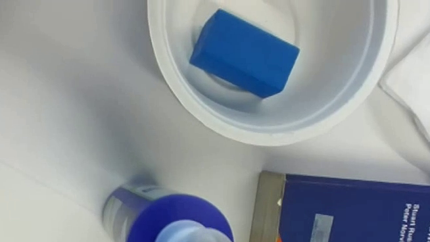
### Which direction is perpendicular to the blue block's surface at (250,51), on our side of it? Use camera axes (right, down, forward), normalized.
[0.20, 0.04, -0.98]

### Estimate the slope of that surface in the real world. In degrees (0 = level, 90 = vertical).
7°.

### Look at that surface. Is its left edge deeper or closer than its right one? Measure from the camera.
Closer.

